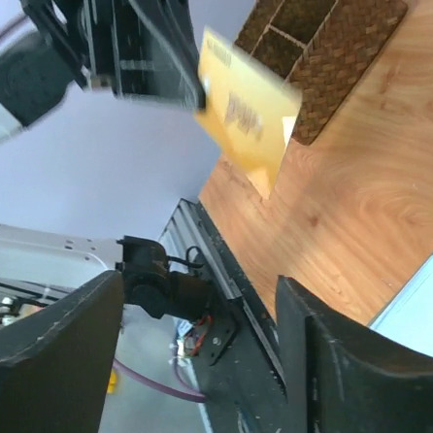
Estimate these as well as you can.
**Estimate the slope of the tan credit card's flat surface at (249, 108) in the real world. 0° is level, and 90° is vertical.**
33 degrees

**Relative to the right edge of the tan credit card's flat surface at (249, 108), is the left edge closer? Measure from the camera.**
no

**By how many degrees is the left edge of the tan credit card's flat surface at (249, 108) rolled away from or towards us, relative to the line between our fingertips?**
away by 57 degrees

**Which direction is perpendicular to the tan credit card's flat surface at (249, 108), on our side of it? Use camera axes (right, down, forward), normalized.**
[-0.85, 0.20, -0.49]

